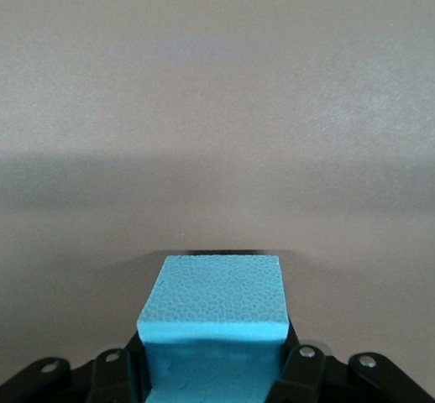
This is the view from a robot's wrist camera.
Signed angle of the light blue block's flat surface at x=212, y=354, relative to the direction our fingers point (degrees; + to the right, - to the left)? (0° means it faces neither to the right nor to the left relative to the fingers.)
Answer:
0
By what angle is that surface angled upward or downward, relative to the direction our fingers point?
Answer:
Down by 7 deg
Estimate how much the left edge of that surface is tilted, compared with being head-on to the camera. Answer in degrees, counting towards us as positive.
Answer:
-4
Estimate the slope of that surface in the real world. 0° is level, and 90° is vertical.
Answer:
4 deg
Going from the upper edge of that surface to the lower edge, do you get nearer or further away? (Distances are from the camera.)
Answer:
Further away
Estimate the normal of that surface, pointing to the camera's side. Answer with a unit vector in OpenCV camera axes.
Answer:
(-0.05, 0.22, -0.97)
